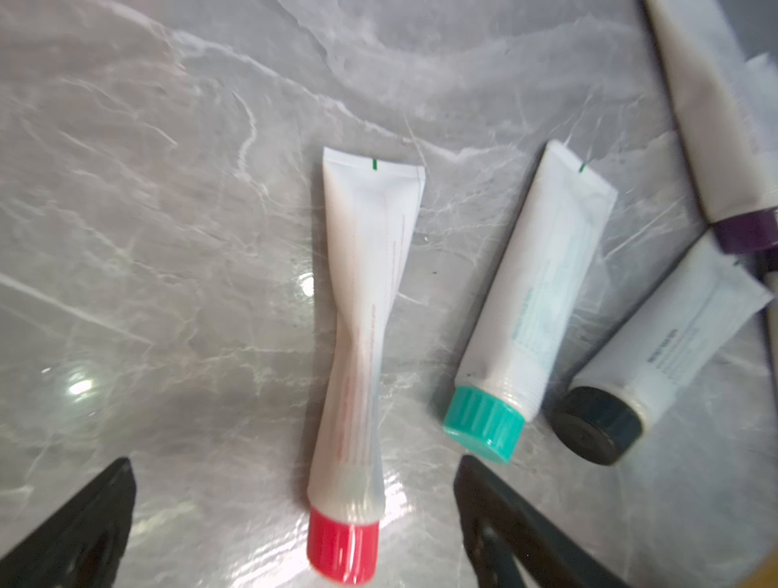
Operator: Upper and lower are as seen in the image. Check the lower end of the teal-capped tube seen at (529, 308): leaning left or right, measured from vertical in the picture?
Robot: Left.
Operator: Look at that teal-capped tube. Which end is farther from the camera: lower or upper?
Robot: The upper end.
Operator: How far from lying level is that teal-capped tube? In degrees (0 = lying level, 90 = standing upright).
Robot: 8°.
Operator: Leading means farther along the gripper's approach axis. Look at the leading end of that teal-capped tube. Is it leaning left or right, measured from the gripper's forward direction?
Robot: Right.
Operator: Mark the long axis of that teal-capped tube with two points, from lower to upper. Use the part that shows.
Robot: (477, 454) and (587, 142)
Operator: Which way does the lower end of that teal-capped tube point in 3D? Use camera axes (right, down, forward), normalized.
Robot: [-0.43, 0.79, -0.43]
